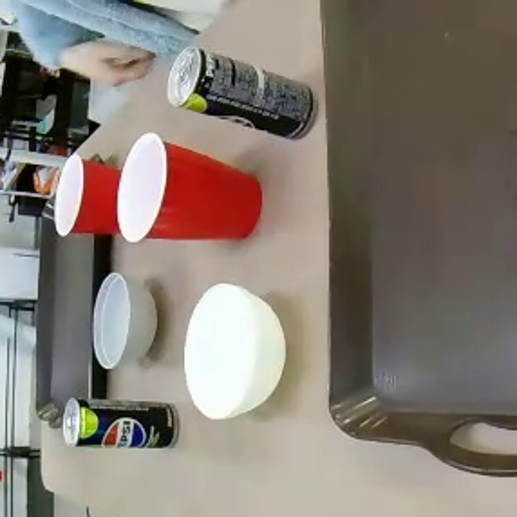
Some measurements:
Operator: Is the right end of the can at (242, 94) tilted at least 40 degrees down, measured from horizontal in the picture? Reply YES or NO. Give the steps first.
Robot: Ends: right (313, 119); left (170, 73)
Result: NO
